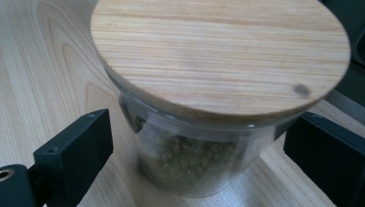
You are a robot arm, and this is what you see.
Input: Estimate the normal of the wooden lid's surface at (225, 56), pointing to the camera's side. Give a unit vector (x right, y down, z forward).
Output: (0.04, -0.56, -0.83)
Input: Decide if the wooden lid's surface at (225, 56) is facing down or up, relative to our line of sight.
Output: up
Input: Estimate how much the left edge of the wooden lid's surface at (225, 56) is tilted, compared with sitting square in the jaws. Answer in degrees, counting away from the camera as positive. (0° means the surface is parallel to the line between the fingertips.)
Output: -2
